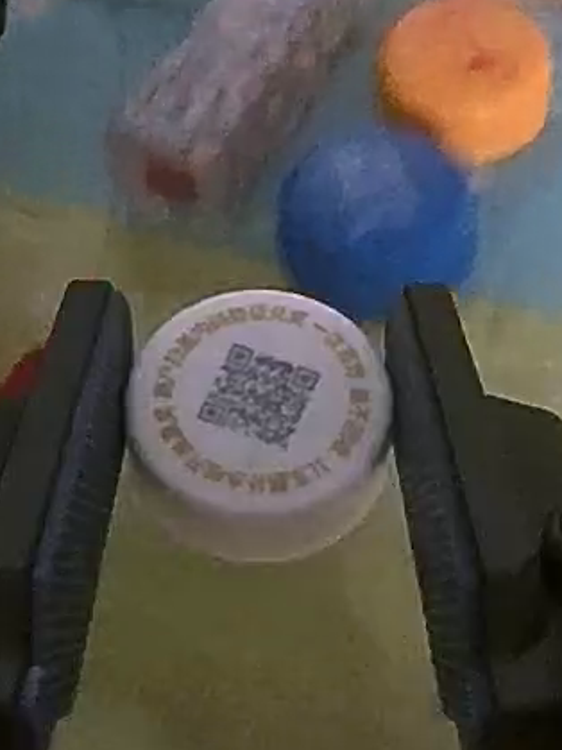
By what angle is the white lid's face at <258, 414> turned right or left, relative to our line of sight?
right by 1 degree
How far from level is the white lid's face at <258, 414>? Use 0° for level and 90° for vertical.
8 degrees
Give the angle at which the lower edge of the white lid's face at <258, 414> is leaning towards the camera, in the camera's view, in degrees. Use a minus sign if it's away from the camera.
26
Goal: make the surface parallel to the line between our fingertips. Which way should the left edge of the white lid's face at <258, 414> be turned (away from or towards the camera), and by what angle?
turn it away from the camera by 1 degree
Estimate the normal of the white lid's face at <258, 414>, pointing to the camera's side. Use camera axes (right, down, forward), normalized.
x=0.04, y=-0.47, z=-0.88
